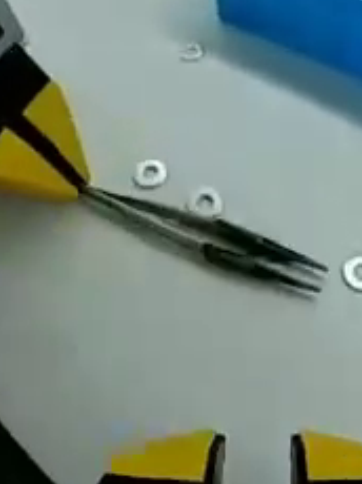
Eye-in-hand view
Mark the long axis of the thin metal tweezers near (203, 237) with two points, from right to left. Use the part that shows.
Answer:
(323, 281) and (83, 191)
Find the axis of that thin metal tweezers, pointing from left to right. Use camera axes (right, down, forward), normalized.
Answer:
(0.88, 0.34, -0.32)
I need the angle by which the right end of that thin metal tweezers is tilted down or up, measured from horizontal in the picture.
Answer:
21 degrees down
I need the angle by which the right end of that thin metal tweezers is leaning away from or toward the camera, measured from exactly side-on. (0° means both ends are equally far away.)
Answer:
18 degrees toward the camera
